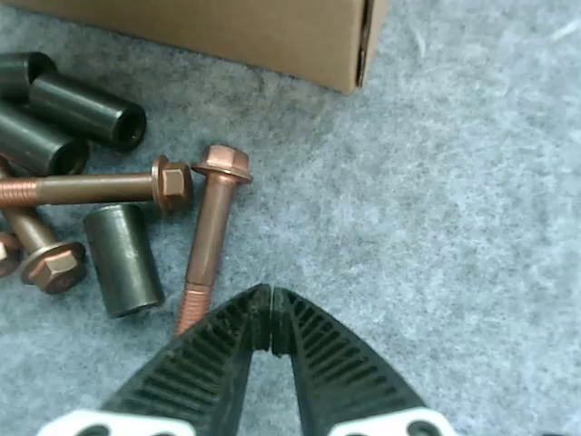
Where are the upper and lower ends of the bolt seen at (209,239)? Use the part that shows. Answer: (230,146) and (187,335)
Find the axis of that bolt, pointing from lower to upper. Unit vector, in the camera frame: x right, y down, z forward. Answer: (0.21, -0.98, 0.04)
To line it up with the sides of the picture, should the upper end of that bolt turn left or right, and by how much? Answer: turn it 13 deg left
